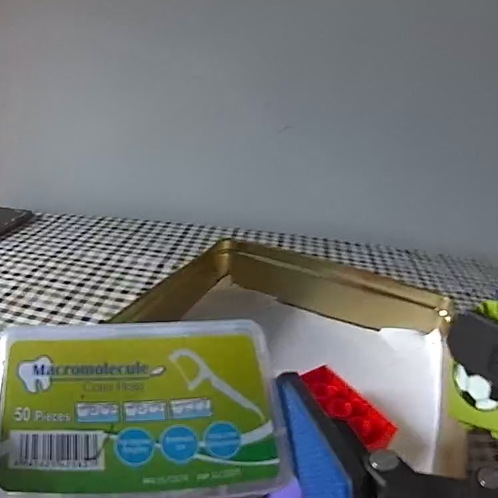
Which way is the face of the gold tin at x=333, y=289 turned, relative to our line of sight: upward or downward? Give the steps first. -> Normal (right, down, forward): x=-0.37, y=0.32, z=-0.87
Result: downward
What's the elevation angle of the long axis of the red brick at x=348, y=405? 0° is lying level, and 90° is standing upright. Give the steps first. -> Ends: left x=305, y=367; right x=390, y=443
Axis, right to left (right, down, forward): x=-0.58, y=-0.35, z=0.73
Up: x=0.09, y=-0.92, z=-0.39
Result: 1 deg
